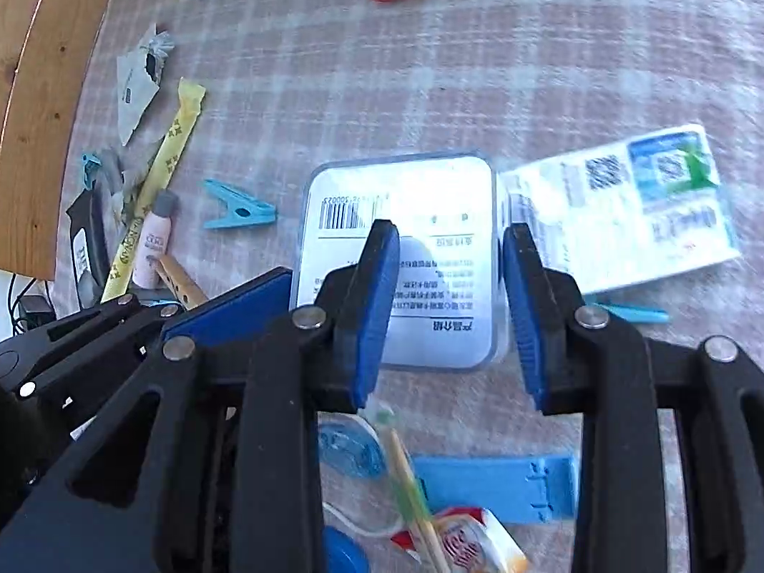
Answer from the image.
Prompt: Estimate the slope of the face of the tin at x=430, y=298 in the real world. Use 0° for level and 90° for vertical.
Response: 4 degrees

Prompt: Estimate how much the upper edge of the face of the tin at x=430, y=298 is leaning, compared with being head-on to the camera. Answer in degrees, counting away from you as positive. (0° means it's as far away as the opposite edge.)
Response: -5

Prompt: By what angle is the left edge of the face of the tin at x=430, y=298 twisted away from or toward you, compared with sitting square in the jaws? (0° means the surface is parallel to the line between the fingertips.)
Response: 19 degrees away

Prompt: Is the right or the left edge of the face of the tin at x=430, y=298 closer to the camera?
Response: Right

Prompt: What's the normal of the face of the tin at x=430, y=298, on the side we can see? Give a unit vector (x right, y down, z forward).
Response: (-0.45, 0.04, -0.89)

